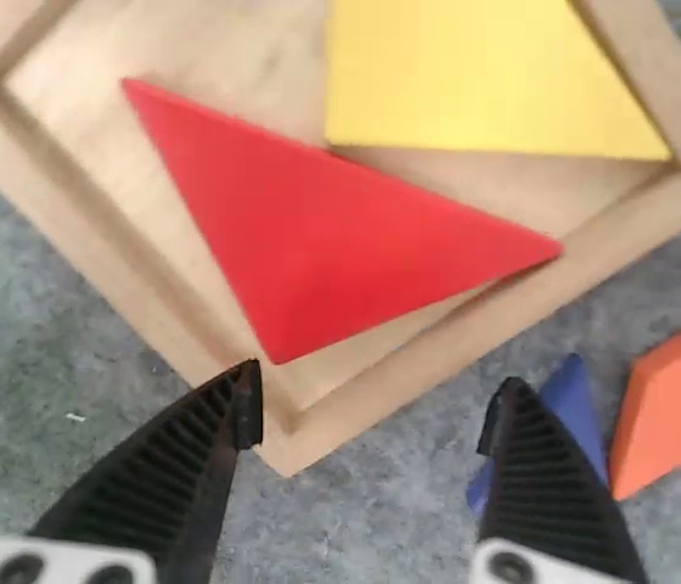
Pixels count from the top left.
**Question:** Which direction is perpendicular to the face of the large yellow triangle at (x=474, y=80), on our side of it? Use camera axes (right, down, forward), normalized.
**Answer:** [0.02, 0.32, -0.95]

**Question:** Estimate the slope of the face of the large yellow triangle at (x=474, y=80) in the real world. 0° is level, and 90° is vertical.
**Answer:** 2 degrees

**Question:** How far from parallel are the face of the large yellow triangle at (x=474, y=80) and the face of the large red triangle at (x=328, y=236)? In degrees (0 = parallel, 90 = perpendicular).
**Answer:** 3 degrees

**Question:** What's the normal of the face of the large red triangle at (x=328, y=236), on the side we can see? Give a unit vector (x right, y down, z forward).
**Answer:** [0.02, 0.36, -0.93]

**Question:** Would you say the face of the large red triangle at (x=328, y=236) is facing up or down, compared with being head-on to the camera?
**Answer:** Down

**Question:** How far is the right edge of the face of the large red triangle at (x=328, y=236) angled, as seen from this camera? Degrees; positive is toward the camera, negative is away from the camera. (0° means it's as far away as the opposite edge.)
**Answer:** 0

